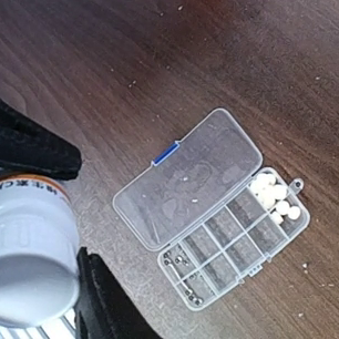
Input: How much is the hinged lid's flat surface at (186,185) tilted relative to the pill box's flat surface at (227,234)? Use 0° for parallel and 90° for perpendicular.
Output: 3°
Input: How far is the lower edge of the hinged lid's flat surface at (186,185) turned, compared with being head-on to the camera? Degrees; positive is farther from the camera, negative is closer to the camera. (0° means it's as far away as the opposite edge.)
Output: -4
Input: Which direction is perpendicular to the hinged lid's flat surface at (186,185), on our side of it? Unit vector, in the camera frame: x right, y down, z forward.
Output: (-0.13, -0.11, -0.99)
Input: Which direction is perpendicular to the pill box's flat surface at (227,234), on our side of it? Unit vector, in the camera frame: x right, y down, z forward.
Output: (-0.18, -0.14, -0.97)
